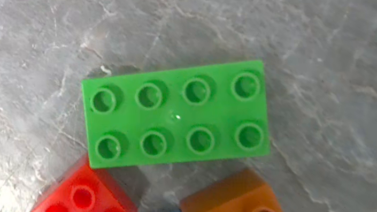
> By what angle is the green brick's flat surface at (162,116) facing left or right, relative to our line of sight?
right by 5 deg
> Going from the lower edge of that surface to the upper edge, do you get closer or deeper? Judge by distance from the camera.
closer
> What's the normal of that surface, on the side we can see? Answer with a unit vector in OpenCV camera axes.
(0.16, 0.11, -0.98)
